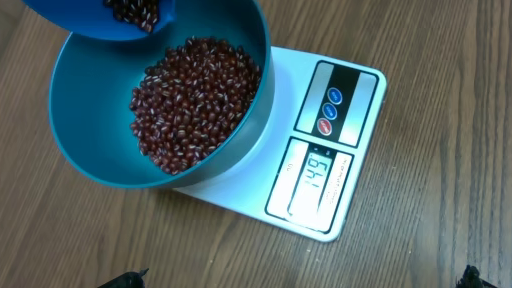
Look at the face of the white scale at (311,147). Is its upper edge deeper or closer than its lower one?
Deeper.
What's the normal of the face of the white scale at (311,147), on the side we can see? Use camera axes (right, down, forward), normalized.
(-0.27, -0.29, -0.92)
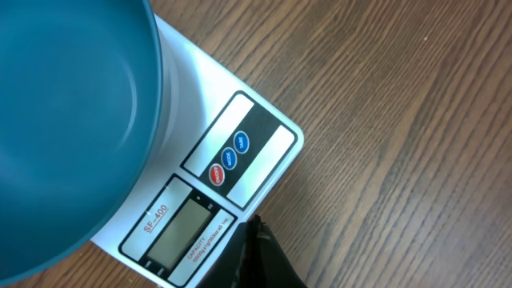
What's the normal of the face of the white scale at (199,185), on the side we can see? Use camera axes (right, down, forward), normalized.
(0.10, 0.08, -0.99)
